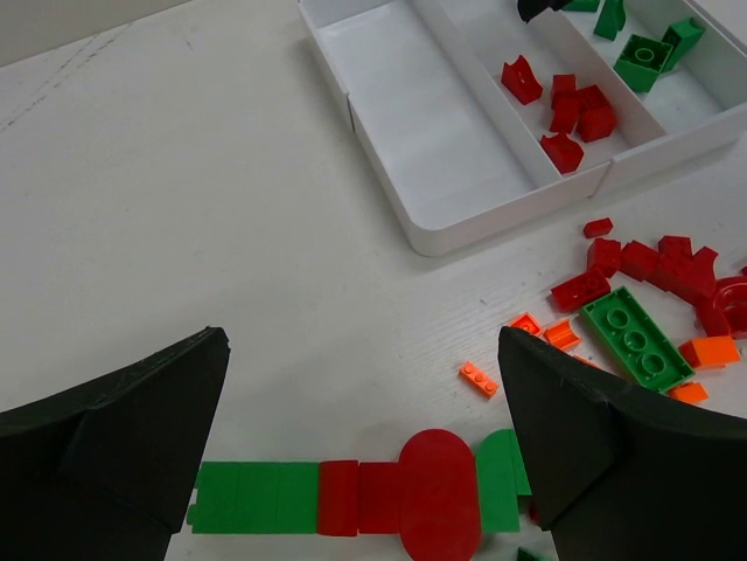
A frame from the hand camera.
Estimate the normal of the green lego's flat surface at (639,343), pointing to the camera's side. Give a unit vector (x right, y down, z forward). [-0.09, -0.42, -0.90]
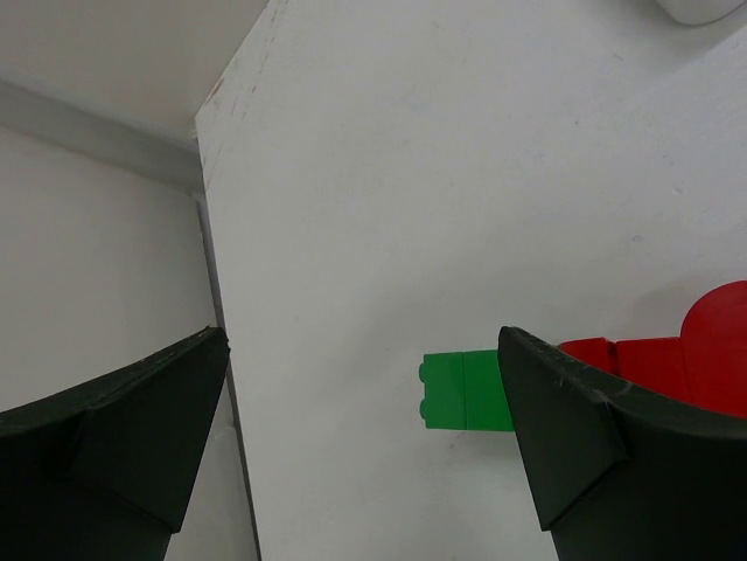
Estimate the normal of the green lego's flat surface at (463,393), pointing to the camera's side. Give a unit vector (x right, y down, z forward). [-0.62, -0.13, -0.77]
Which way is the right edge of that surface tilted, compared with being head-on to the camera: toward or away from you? toward
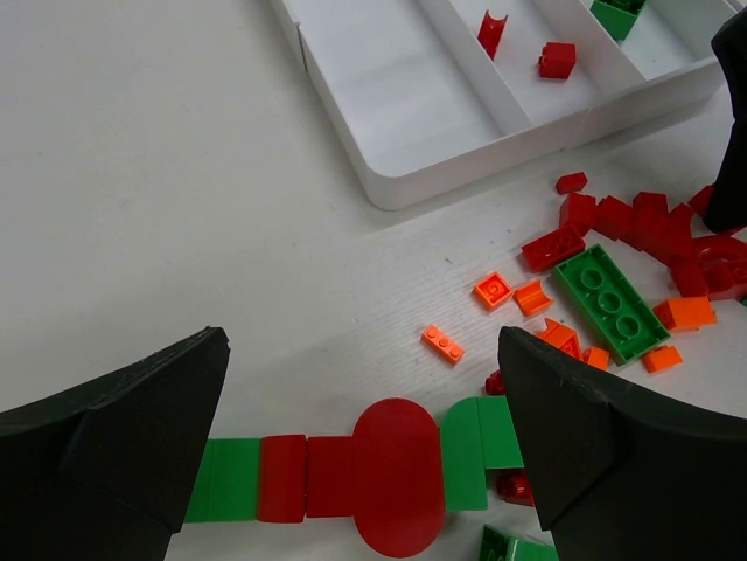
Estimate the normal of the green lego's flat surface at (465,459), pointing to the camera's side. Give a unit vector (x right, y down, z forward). [0.03, -0.38, -0.92]
